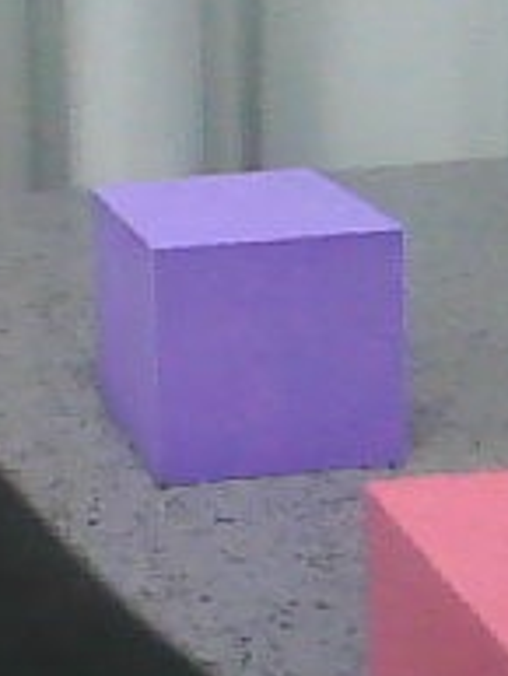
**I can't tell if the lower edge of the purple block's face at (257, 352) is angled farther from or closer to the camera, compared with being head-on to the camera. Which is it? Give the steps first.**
Normal (right, down, forward): x=0.32, y=0.34, z=-0.88
Result: Farther

